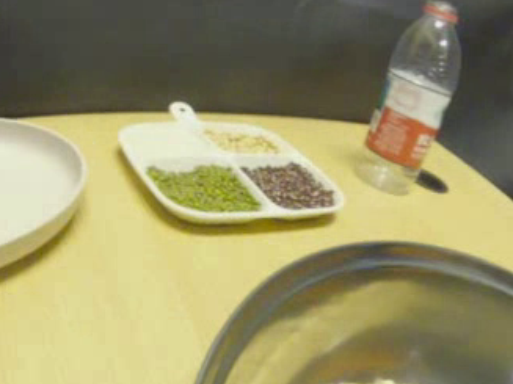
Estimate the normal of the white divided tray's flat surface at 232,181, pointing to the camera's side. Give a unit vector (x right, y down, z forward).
x=0.26, y=-0.83, z=-0.49
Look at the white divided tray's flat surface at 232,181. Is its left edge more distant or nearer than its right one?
Nearer.
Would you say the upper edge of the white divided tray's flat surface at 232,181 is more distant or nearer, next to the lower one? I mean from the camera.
More distant.
